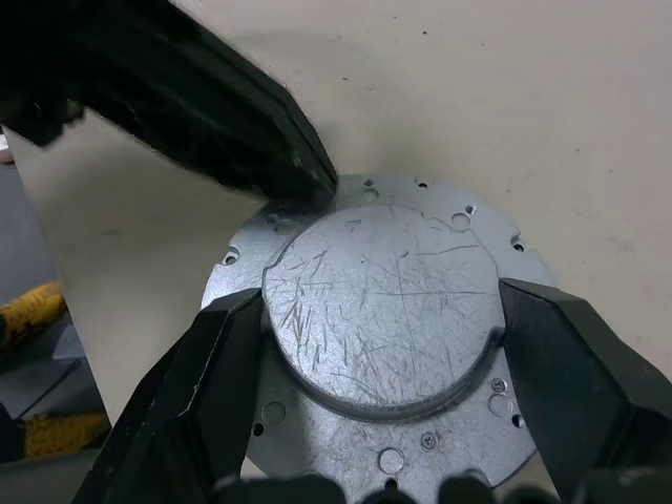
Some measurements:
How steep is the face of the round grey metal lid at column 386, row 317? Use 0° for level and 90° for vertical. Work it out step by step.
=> Normal (right, down, forward): [-0.02, -0.50, -0.86]
Up: [-0.04, -0.48, -0.88]
Result: 2 degrees
